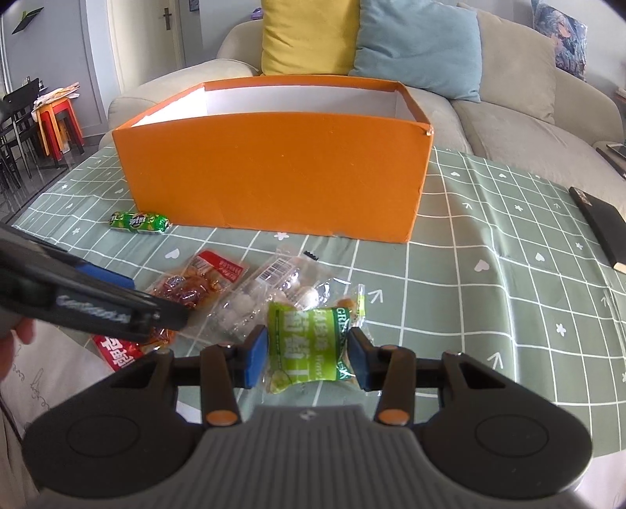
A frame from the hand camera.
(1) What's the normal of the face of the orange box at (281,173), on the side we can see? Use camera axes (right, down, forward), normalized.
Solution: [-0.15, 0.69, -0.71]
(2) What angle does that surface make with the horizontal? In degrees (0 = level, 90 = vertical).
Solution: 90 degrees
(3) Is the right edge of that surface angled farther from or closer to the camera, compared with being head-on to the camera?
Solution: closer
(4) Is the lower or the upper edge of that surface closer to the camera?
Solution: upper
